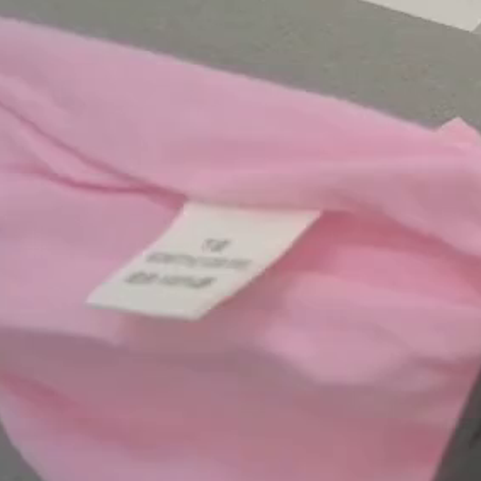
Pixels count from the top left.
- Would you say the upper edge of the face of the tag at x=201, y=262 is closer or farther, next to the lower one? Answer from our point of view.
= Farther.
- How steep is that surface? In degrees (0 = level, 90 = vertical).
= 12°.
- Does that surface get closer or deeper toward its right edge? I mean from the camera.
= Closer.
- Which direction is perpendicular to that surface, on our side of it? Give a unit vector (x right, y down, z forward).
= [-0.41, -0.56, -0.72]
